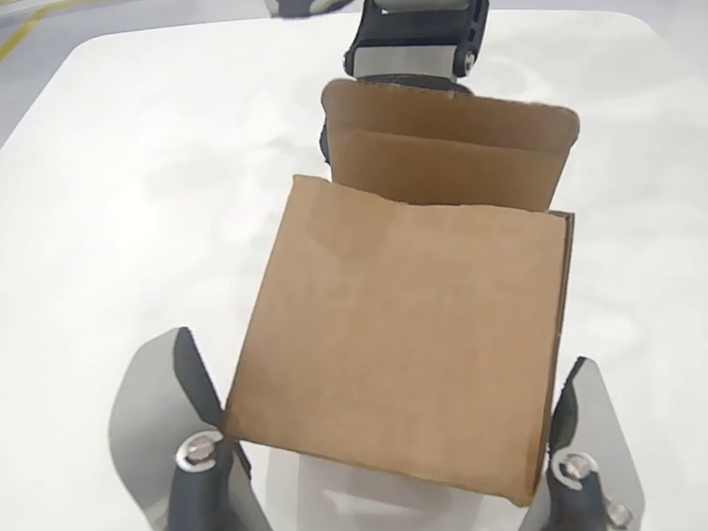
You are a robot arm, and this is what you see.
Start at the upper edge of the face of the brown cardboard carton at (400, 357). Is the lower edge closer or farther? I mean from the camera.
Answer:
closer
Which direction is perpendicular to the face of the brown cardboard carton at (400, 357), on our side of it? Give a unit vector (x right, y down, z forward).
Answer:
x=-0.10, y=-0.68, z=-0.73
